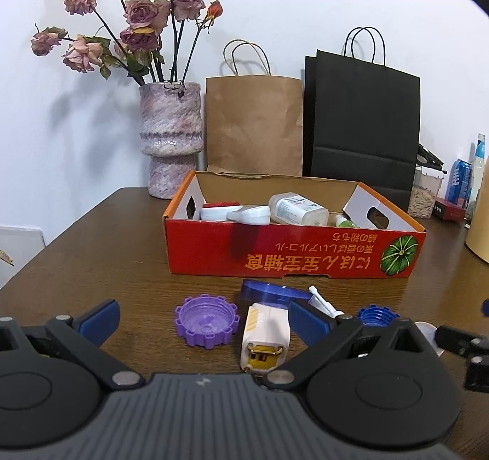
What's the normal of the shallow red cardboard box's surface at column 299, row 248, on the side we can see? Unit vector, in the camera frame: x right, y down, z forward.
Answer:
(0.05, 0.48, -0.88)
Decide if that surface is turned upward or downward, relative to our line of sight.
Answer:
Down.
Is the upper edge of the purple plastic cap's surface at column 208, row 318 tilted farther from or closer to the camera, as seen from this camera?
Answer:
Farther.
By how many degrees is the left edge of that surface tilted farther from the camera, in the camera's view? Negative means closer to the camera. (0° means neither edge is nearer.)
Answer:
-3
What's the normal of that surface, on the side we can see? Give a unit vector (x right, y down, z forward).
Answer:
(0.11, -0.87, -0.49)
